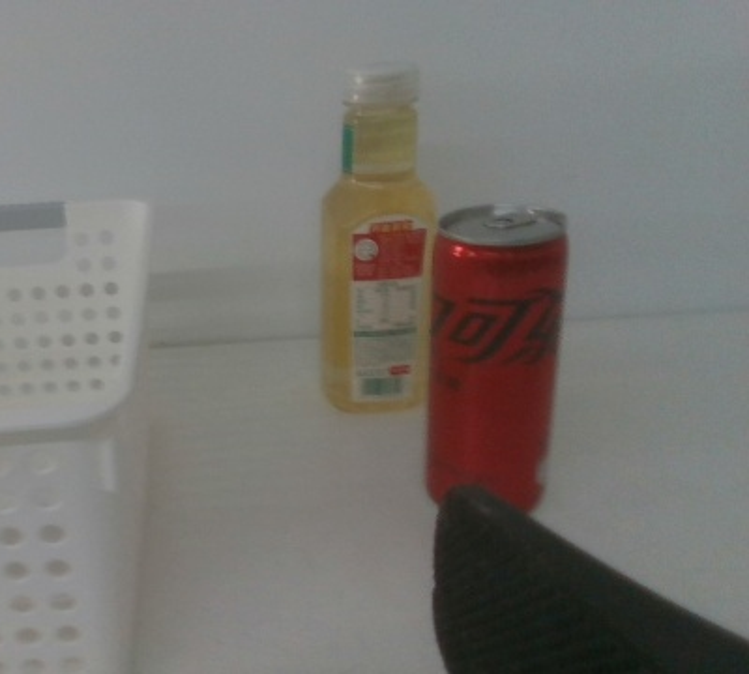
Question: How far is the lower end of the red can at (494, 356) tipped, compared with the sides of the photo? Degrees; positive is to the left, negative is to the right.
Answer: 5

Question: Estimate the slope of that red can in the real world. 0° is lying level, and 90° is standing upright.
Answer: 86°

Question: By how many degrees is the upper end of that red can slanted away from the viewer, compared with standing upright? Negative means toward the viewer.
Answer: -4

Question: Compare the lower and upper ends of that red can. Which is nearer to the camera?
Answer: upper

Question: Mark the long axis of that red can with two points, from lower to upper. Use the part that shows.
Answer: (482, 506) and (507, 206)

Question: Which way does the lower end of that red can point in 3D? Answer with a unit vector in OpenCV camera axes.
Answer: (-0.01, 0.88, 0.48)

